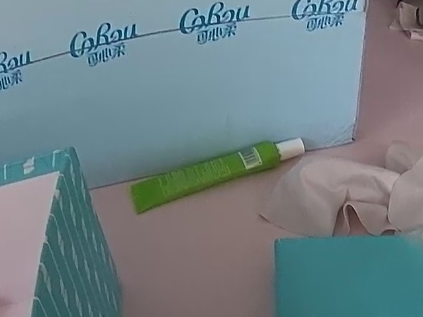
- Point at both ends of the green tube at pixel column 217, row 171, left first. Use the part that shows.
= column 132, row 202 and column 303, row 143
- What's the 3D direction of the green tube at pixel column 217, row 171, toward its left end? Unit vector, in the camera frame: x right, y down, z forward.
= x=-0.95, y=0.31, z=-0.10
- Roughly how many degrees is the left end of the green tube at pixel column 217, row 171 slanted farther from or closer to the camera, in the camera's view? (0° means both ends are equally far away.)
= Closer by 6°.
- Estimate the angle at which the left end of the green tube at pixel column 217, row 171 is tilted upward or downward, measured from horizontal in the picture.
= Down by 19°.
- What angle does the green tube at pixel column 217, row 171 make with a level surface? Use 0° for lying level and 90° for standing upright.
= 5°.
